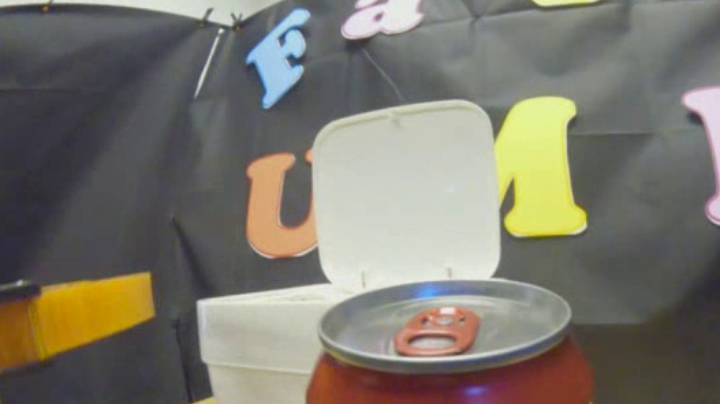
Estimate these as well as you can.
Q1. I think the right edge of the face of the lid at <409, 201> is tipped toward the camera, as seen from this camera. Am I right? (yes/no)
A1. Yes

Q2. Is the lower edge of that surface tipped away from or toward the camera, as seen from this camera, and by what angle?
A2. 3 degrees toward

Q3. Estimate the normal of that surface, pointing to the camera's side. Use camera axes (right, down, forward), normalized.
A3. (-0.48, -0.03, -0.88)

